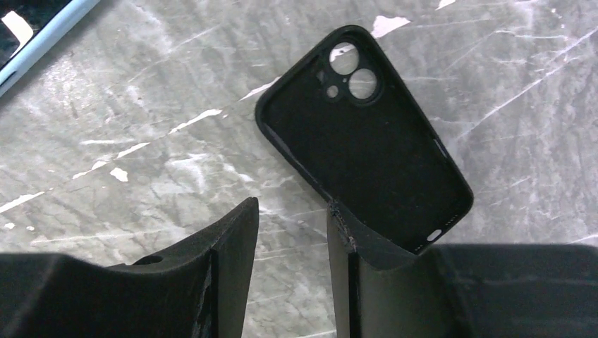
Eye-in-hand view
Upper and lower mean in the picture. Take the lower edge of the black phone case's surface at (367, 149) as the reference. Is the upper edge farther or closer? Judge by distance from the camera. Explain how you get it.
Normal (right, down, forward): x=0.23, y=0.30, z=-0.93
Result: Closer.

